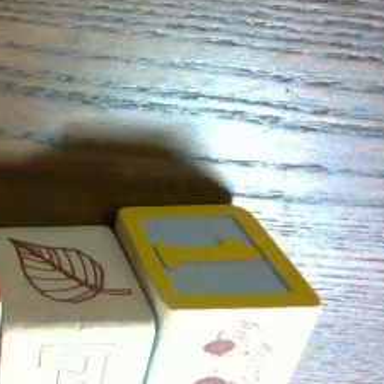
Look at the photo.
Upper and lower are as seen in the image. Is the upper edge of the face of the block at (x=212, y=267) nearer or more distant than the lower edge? More distant.
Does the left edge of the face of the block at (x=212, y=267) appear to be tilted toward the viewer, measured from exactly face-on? Yes.
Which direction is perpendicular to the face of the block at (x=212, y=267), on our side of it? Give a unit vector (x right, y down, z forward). x=0.25, y=-0.72, z=-0.64
